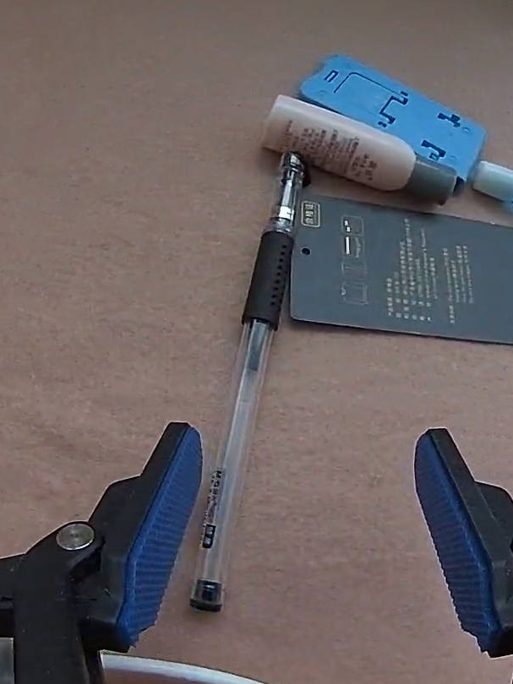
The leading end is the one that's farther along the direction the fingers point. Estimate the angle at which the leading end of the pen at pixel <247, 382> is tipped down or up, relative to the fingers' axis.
Up by 54 deg.

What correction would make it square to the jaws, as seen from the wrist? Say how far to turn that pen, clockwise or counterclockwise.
Turn it counterclockwise by 13 deg.

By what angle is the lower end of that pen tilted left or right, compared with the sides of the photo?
Left by 12 deg.

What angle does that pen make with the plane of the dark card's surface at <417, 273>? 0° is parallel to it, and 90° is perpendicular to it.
5 deg.

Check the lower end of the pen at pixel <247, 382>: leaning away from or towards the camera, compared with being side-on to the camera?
Towards the camera.

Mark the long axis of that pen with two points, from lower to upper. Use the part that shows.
<201, 609> and <299, 154>

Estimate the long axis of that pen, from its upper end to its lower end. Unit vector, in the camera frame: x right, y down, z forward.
(-0.21, 0.94, -0.26)

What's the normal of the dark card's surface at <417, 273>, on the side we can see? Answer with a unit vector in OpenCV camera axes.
(0.14, -0.32, -0.94)

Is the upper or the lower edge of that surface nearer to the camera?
The lower edge.

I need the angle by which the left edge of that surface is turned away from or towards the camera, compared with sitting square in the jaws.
Towards the camera by 13 deg.

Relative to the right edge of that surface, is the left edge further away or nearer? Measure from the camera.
Nearer.

